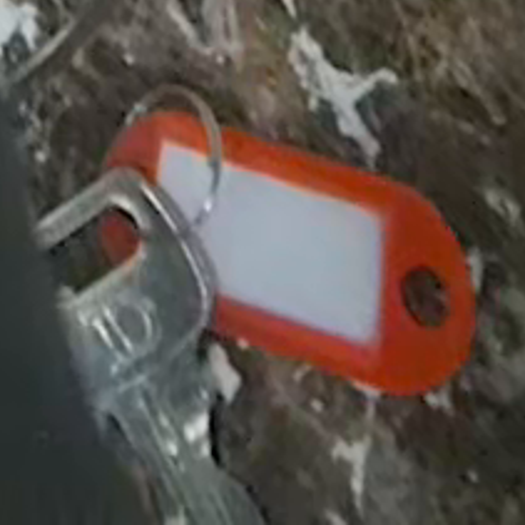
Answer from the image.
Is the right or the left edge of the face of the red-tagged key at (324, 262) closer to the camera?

left

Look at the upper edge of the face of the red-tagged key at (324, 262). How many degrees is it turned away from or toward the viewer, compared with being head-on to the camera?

away by 3°

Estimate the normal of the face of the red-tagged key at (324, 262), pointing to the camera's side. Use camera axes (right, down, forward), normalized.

[0.12, -0.06, -0.99]

